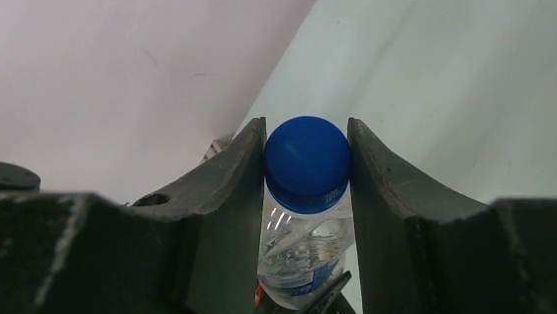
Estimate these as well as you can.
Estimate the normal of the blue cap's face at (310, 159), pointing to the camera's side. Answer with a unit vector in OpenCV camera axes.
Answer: (-0.05, -0.32, -0.94)
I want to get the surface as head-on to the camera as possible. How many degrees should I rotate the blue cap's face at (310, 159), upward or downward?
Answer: Turn it 18 degrees downward
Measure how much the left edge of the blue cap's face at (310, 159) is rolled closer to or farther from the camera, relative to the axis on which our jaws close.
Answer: 2 degrees closer to the camera
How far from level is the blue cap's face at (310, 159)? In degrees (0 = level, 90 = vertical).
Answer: 46 degrees
